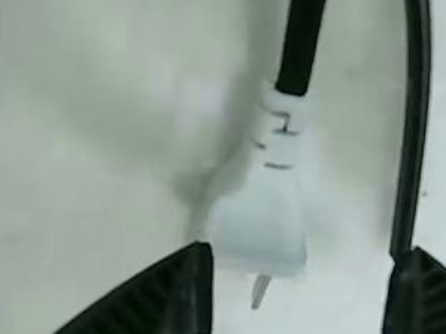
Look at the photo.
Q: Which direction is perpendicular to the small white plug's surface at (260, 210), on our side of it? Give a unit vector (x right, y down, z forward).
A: x=-0.03, y=0.51, z=-0.86
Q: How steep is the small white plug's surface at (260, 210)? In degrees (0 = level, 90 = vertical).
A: 7 degrees
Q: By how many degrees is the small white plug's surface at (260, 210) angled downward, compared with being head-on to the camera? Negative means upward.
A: 34
